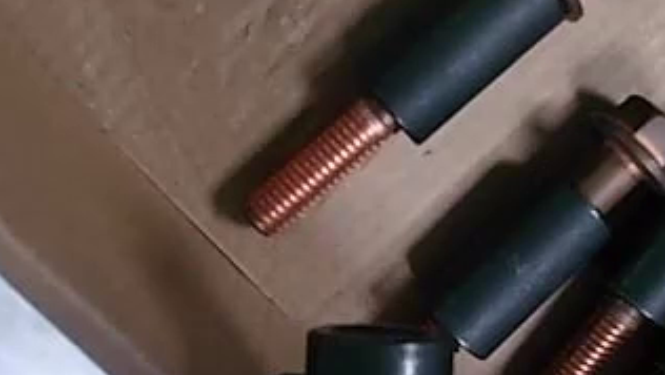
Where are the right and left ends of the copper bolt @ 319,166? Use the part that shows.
385,108 and 253,224
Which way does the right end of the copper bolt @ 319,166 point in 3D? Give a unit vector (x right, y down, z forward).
(0.74, -0.64, -0.20)
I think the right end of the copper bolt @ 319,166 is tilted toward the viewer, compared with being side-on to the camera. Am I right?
Yes.
